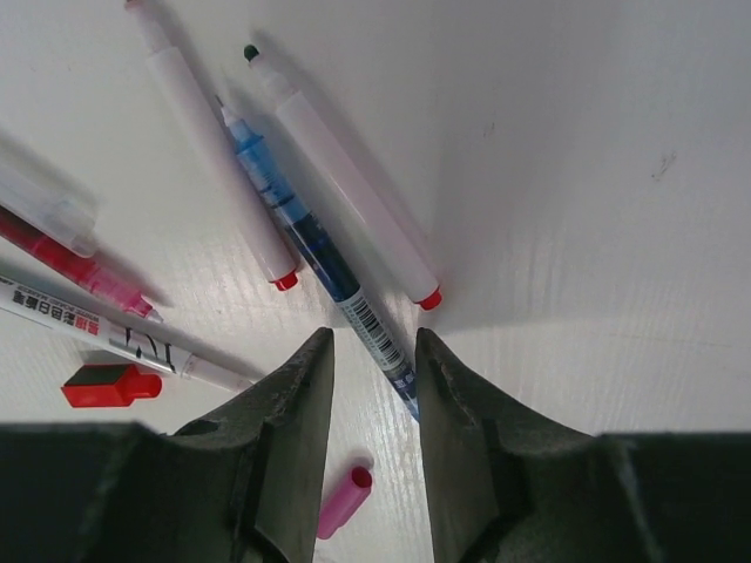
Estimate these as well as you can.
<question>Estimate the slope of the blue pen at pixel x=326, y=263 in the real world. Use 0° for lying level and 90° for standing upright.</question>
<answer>2 deg</answer>
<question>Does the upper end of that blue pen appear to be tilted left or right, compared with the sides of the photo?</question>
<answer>left</answer>
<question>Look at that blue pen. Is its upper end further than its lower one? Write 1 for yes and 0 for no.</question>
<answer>0</answer>
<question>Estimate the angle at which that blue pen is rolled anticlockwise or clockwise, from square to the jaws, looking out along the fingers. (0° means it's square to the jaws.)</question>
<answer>33 deg anticlockwise</answer>
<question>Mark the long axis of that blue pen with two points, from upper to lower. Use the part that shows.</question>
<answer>x=217, y=101 and x=427, y=414</answer>
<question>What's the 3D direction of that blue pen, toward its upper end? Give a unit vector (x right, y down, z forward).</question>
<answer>[-0.50, -0.79, -0.36]</answer>
